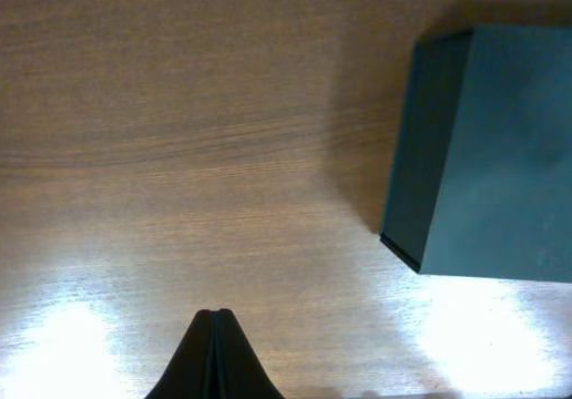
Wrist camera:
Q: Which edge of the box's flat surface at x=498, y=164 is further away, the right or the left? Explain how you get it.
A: Normal (right, down, forward): x=0.12, y=0.26, z=-0.96
Result: Right
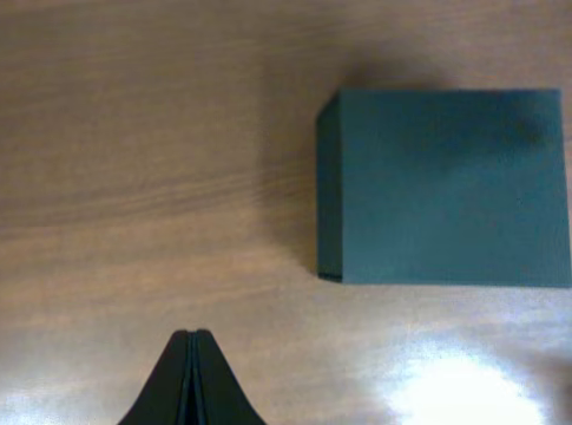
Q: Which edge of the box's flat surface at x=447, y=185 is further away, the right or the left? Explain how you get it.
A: Normal (right, down, forward): x=0.20, y=-0.09, z=-0.98
Result: Right
